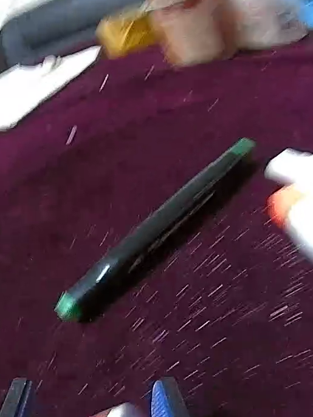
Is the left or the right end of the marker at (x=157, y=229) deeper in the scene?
The right end
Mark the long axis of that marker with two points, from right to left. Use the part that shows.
(x=251, y=140) and (x=62, y=320)
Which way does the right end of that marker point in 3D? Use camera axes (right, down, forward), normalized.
(0.69, -0.65, 0.33)
